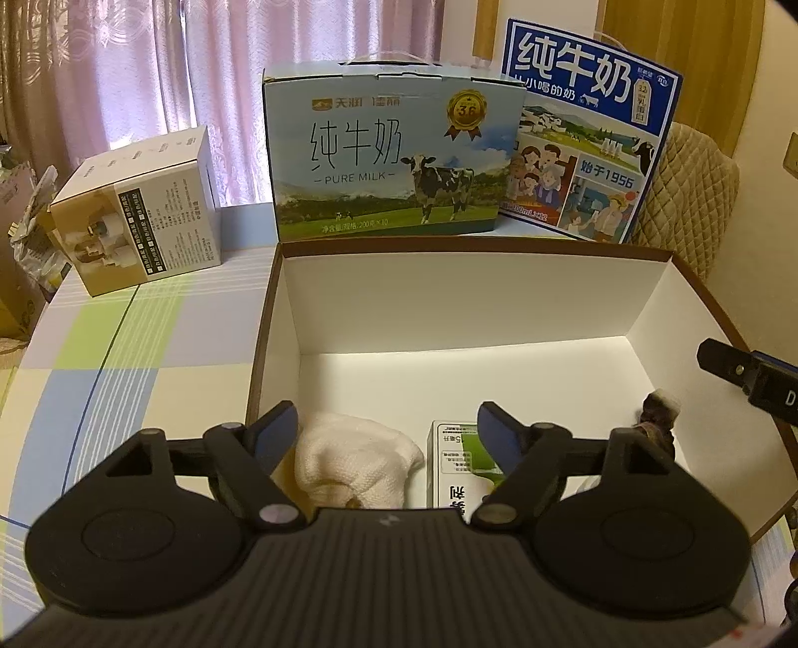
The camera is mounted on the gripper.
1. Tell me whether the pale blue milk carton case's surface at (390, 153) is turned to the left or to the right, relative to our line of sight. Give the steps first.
Normal (right, down, forward): [0.31, 0.71, -0.64]
Result: To the right
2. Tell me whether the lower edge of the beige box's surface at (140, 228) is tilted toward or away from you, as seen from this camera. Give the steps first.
Normal (right, down, forward): [0.37, 0.70, -0.61]
Result: Away from me
